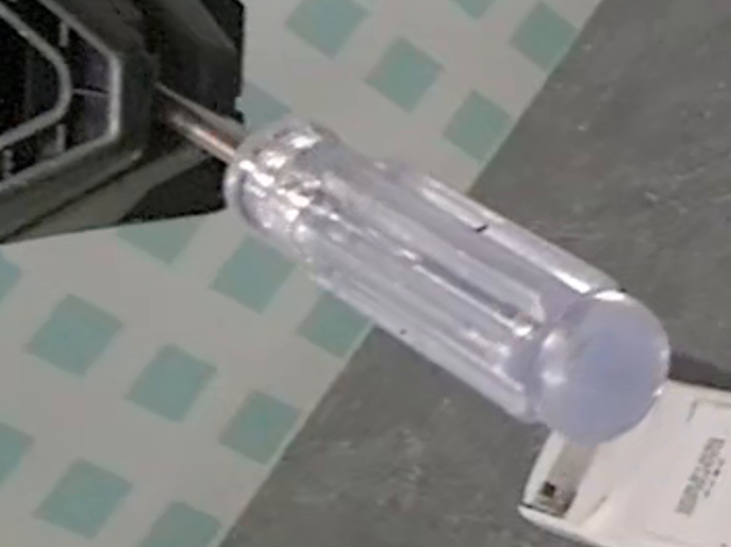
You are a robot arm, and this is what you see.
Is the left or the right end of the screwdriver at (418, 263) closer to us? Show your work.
Ends: left (156, 107); right (653, 403)
Axis, right to left (right, down, forward): x=-0.51, y=-0.34, z=0.79
Result: the right end

